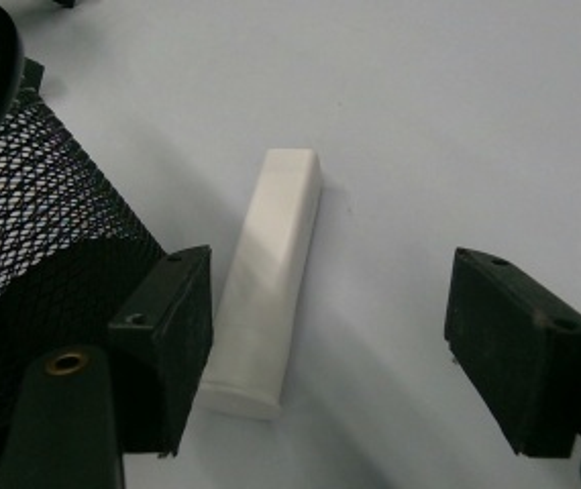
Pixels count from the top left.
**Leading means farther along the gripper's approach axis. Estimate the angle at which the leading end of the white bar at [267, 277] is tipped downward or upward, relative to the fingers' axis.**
upward by 41 degrees

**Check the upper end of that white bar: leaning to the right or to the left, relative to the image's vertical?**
to the right

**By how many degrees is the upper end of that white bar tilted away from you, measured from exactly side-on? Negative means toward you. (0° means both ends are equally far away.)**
29

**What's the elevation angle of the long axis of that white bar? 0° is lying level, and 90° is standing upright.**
1 degree

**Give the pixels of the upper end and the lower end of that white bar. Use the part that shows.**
[298, 146] and [235, 416]

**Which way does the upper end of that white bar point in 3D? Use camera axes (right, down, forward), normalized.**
x=0.18, y=-0.84, z=0.52

